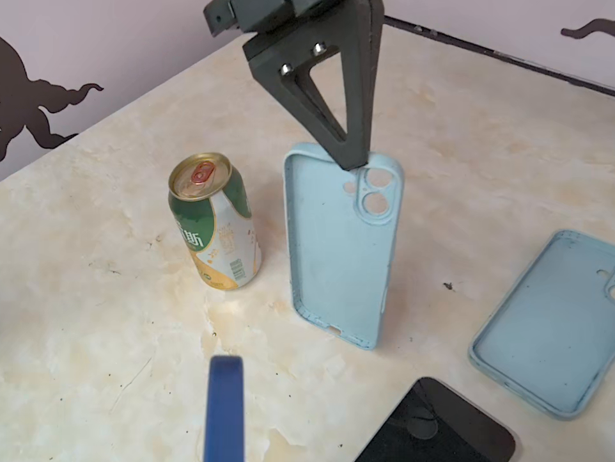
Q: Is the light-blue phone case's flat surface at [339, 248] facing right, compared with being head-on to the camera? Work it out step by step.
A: Normal (right, down, forward): x=-0.49, y=0.57, z=-0.65
Result: nope
